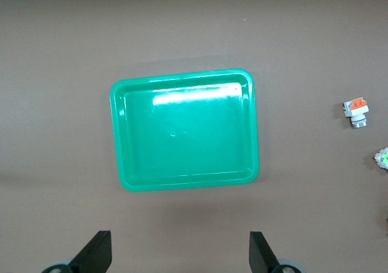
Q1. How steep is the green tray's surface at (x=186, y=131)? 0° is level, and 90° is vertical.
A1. 0 degrees

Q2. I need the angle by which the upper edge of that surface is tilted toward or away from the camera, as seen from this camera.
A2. toward the camera by 2 degrees

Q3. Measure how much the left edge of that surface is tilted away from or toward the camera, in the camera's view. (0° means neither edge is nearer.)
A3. away from the camera by 5 degrees

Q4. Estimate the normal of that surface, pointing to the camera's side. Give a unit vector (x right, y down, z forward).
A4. [-0.06, 0.05, -1.00]

